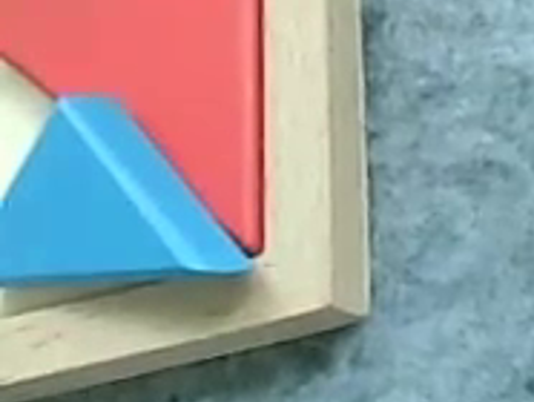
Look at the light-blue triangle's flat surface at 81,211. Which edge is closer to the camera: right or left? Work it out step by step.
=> Normal (right, down, forward): x=-0.75, y=0.00, z=-0.66
Result: The right edge
